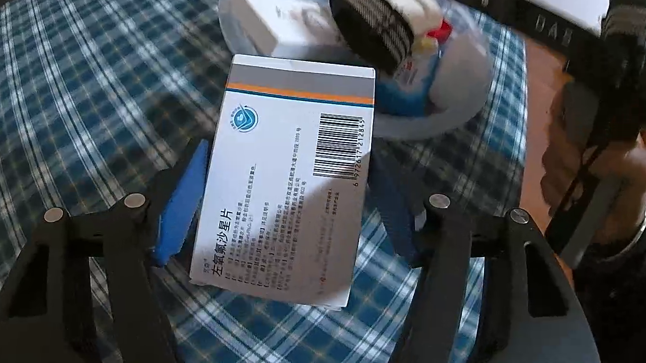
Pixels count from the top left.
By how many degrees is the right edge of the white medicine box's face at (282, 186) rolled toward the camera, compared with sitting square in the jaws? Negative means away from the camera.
5
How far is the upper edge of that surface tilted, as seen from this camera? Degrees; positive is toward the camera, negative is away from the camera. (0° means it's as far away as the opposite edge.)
-3
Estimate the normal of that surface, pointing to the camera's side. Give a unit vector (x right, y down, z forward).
[0.04, -0.07, -1.00]
